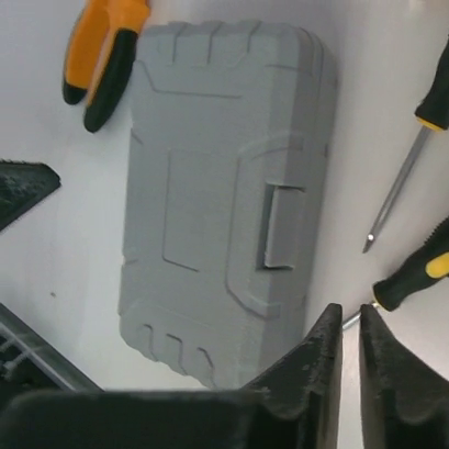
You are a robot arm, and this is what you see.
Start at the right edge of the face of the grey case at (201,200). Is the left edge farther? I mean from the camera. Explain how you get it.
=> Normal (right, down, forward): x=-0.69, y=0.02, z=-0.73
Result: yes
